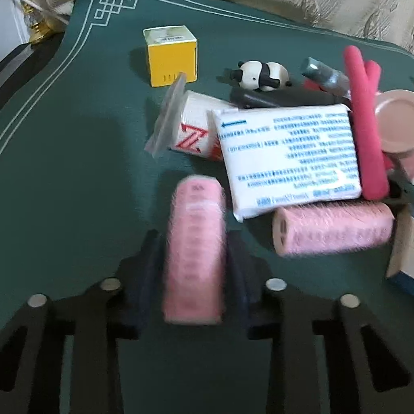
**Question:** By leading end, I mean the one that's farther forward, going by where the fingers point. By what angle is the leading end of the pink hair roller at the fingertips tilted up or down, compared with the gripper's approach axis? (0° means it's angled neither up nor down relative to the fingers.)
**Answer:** 38° up.

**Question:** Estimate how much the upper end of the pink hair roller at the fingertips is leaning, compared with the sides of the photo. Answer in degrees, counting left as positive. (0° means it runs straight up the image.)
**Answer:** -3

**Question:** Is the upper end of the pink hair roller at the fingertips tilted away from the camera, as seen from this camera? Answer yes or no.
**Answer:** Yes.

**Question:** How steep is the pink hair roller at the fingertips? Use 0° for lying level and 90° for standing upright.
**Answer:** 1°.

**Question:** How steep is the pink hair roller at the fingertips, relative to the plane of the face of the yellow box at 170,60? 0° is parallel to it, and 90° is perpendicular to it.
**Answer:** 72°.

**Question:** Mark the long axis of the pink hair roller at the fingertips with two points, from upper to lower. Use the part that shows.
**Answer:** 200,175 and 192,325

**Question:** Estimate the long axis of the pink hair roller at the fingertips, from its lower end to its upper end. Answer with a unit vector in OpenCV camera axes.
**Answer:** [0.02, -0.88, 0.48]

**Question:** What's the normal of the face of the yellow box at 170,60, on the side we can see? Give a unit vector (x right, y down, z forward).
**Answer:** [0.28, 0.82, -0.50]

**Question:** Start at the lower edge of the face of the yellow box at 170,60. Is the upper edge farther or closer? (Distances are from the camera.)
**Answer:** Closer.

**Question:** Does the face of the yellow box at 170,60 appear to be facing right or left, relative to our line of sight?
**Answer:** Right.

